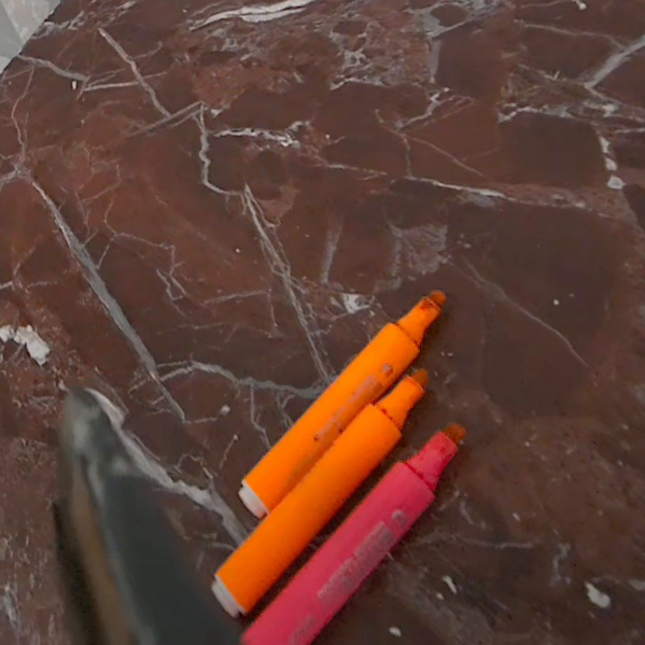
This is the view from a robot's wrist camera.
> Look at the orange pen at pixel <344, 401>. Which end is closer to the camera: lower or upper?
the lower end
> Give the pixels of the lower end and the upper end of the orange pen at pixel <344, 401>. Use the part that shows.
<245, 507> and <444, 294>
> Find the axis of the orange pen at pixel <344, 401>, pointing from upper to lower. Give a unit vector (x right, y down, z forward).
[-0.68, 0.70, -0.24]
